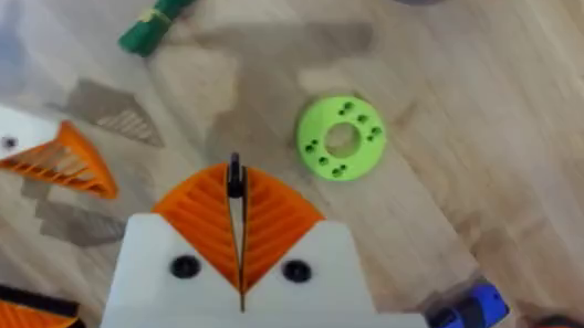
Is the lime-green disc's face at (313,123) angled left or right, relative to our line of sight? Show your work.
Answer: Normal (right, down, forward): (0.15, 0.26, -0.95)
Result: right
